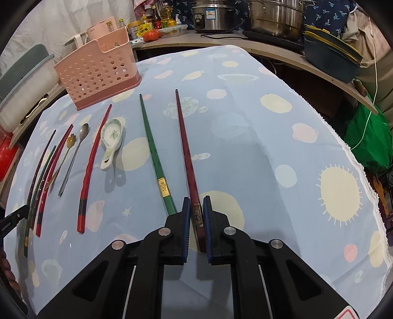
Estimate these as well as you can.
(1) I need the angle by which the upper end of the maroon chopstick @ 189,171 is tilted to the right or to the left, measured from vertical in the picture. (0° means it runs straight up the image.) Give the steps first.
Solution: Ends: upper 176,89; lower 204,252
Result: 10 deg left
